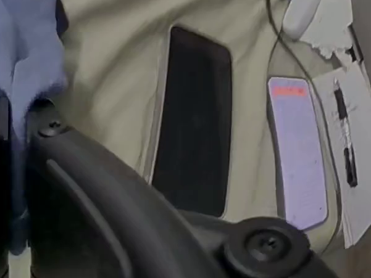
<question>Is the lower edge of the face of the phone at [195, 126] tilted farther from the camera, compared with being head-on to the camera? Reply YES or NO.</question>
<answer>NO</answer>
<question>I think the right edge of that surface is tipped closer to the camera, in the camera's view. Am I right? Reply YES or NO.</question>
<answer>NO</answer>
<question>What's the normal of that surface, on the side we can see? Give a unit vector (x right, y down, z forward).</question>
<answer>[0.63, -0.22, -0.75]</answer>
